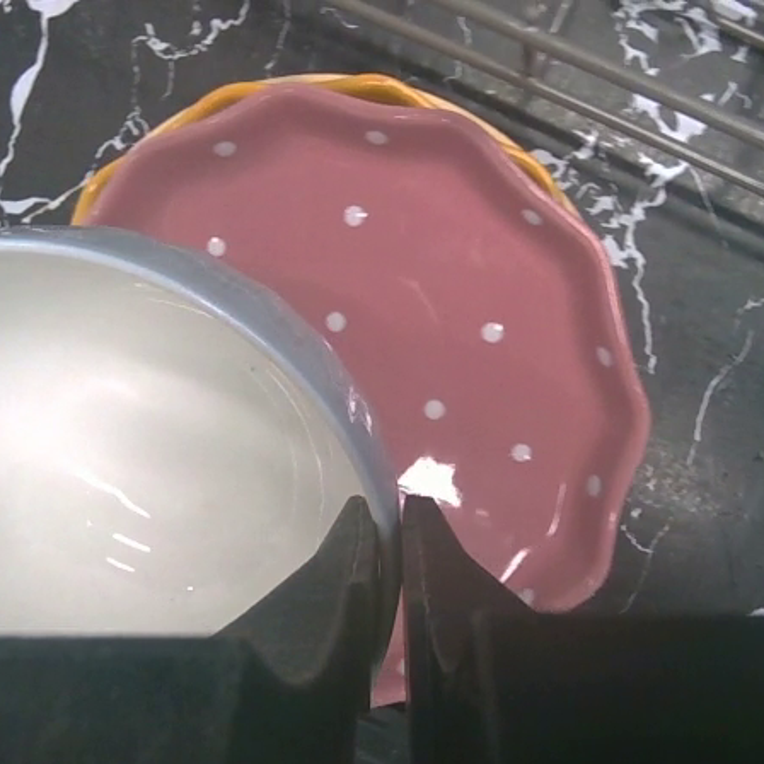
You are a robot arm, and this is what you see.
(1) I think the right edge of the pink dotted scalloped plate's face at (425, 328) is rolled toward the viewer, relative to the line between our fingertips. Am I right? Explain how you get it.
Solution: Normal (right, down, forward): [-0.18, 0.17, -0.97]
Line between the fingertips: [1.00, -0.01, -0.01]
Result: yes
